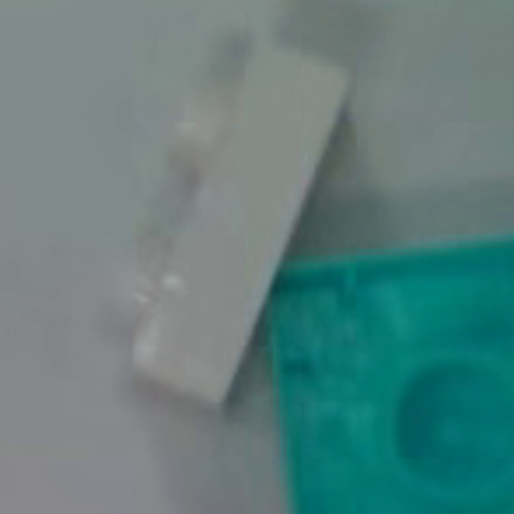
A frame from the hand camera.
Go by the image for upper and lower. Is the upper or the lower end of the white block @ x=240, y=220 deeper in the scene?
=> The upper end
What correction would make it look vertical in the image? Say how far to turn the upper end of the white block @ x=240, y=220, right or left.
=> Turn it 23 degrees left
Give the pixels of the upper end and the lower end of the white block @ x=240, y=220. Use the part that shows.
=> x=309, y=57 and x=169, y=388
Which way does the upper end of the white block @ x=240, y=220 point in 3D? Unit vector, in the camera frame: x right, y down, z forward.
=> [0.38, -0.91, 0.16]
